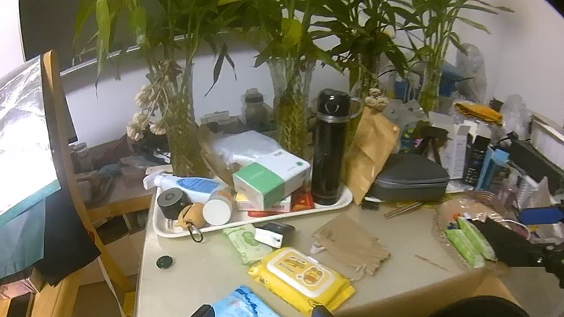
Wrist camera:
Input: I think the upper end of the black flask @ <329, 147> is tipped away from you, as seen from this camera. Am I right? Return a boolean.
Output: False
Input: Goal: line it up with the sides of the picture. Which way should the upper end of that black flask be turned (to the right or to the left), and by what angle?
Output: Turn it left by 4°.
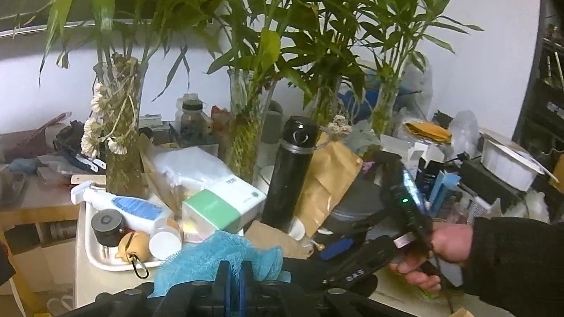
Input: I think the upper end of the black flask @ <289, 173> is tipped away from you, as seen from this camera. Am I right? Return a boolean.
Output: False
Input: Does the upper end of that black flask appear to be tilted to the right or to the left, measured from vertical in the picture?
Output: Right.
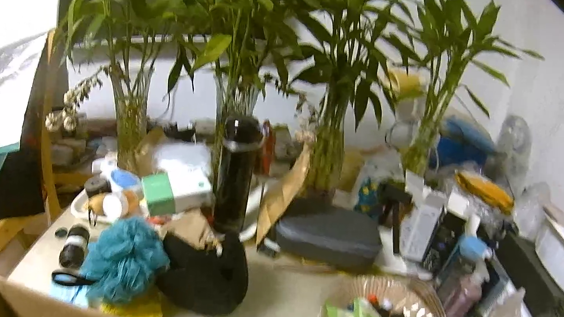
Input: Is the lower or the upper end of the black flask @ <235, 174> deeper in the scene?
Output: Lower.
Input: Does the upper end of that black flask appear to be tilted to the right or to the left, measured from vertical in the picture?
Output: Right.
